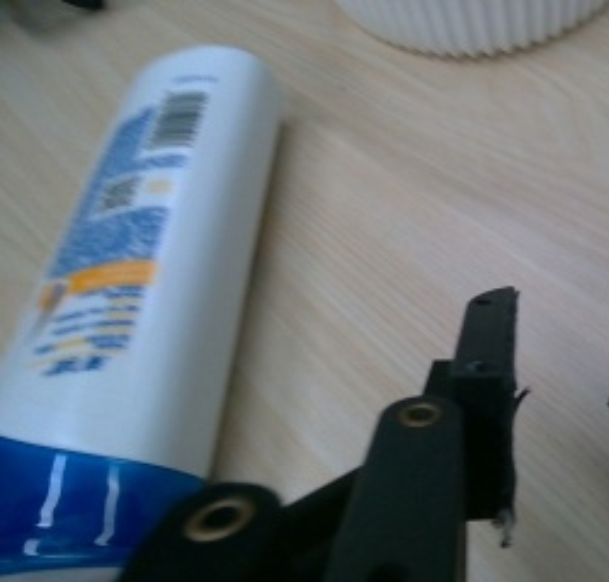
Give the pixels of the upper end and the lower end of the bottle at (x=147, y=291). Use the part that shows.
(x=219, y=41) and (x=62, y=579)
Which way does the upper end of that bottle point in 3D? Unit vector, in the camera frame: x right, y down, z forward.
(0.09, -0.86, 0.50)
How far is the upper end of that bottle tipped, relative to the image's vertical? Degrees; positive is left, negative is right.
-16
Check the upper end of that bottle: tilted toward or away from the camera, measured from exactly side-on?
Away from the camera
